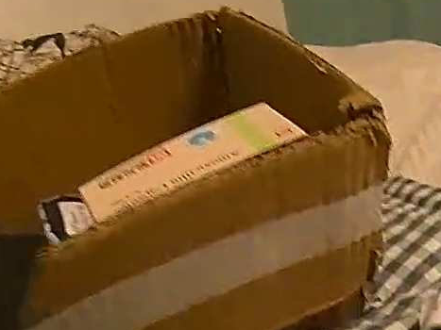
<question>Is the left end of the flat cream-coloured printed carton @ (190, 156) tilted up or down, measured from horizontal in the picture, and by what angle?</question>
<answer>down by 24°</answer>
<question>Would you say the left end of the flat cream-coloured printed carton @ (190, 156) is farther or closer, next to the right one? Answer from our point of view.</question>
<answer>closer</answer>
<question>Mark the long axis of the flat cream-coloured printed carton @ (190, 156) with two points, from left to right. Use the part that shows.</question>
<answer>(86, 209) and (298, 114)</answer>
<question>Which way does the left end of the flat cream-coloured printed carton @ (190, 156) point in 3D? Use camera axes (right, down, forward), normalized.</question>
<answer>x=-0.90, y=0.38, z=-0.21</answer>
